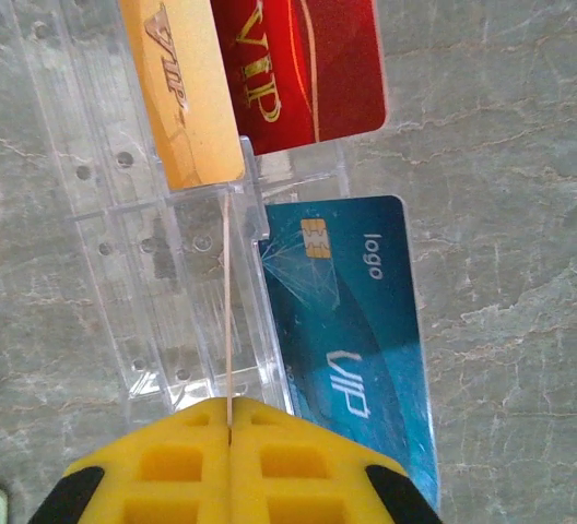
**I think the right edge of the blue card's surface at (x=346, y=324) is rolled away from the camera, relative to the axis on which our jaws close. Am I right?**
No

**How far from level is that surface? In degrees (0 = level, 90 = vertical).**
53°

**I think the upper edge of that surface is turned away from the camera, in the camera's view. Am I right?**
No

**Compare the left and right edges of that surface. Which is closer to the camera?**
Right

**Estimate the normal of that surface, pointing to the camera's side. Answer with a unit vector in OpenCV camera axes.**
x=-0.67, y=0.30, z=-0.68

